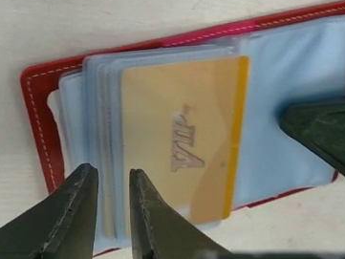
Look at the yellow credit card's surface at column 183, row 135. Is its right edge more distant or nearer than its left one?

More distant

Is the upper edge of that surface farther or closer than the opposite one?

Closer

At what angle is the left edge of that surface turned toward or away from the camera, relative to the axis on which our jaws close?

18 degrees toward the camera

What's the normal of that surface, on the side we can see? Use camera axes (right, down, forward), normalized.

(0.39, 0.40, -0.83)

